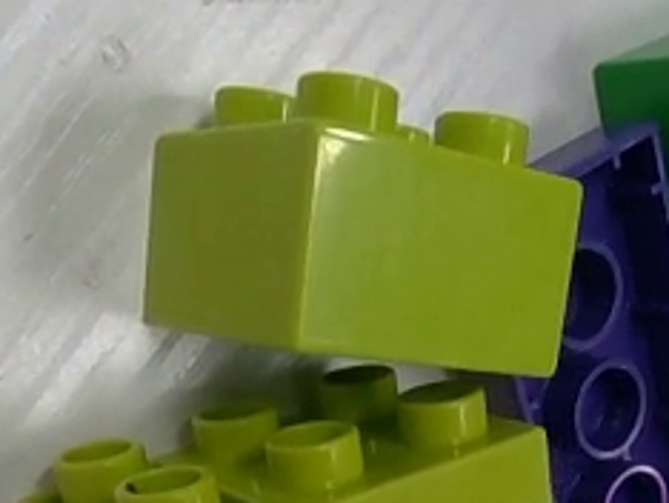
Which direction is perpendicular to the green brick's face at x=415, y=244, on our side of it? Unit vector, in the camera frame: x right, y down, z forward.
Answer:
[0.53, 0.01, -0.85]
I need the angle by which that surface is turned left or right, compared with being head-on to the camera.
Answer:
36 degrees right
